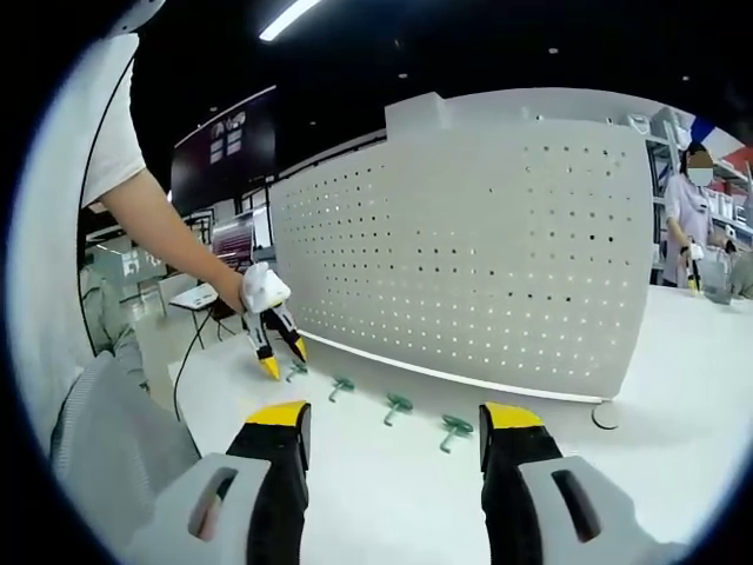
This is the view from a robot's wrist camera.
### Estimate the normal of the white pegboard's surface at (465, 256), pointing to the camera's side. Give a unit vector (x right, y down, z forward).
[-0.60, 0.25, -0.76]

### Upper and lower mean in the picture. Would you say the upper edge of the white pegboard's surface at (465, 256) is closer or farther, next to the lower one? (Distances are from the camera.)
closer

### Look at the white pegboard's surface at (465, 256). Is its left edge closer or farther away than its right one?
farther away

